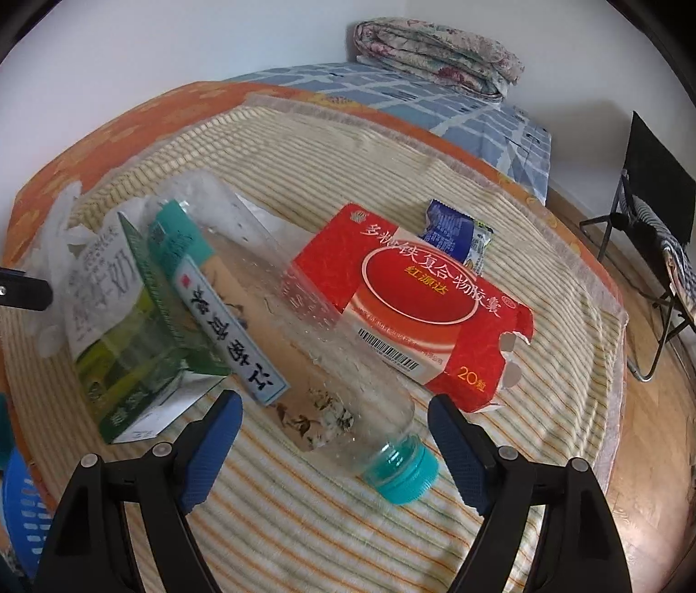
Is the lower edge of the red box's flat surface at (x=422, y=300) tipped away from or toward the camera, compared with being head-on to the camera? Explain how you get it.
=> Normal (right, down, forward): [0.17, -0.46, -0.87]
Result: Toward the camera
